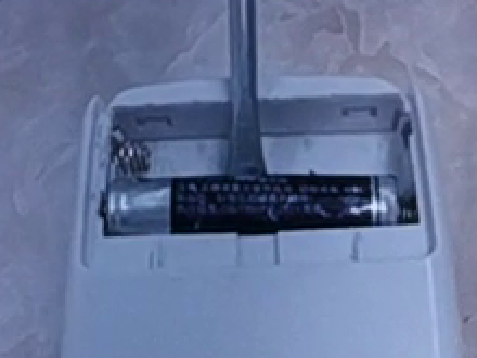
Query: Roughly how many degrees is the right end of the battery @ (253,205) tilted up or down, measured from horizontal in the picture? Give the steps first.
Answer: Ends: right (401,200); left (104,209)
Result: 2 degrees up
